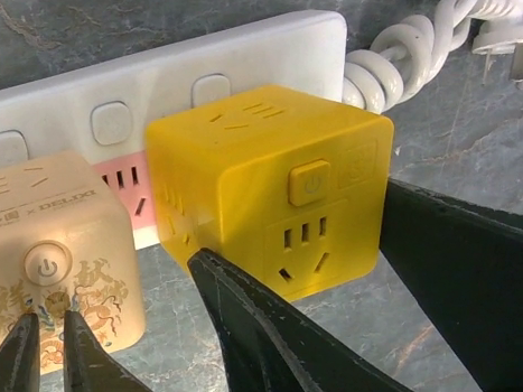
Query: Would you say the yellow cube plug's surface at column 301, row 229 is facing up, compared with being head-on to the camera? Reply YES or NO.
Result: NO
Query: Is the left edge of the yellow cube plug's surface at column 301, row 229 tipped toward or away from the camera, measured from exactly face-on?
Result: toward the camera
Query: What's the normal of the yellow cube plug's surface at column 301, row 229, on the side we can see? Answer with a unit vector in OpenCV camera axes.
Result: (0.55, 0.37, -0.75)
